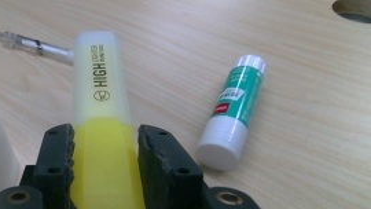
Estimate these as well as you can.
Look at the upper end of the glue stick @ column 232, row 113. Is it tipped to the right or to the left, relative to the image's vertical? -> right
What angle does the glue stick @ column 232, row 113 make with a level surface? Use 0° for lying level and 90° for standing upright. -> 1°
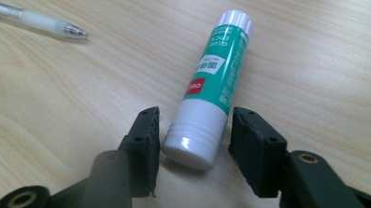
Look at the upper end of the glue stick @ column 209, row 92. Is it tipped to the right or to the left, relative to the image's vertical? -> right
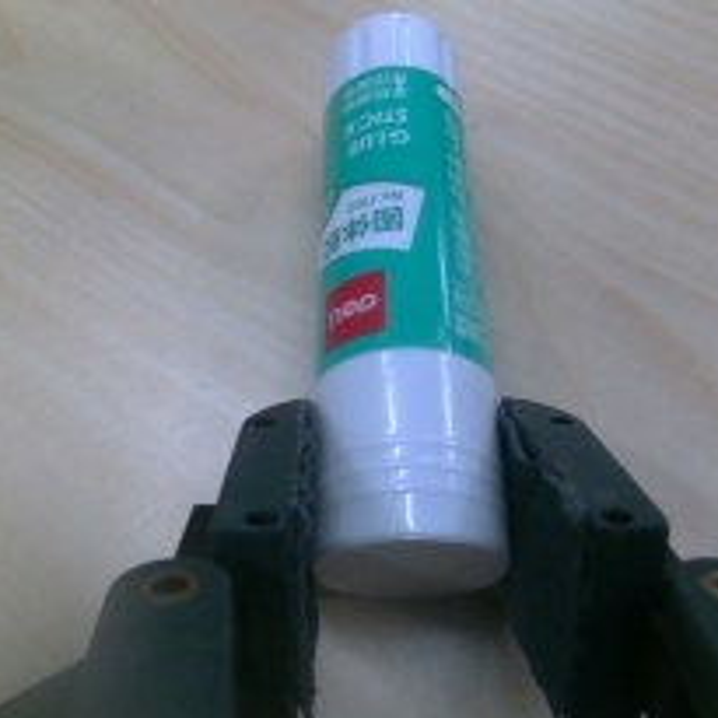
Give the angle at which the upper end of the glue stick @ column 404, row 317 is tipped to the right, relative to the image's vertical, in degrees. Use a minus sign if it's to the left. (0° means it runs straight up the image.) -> -3
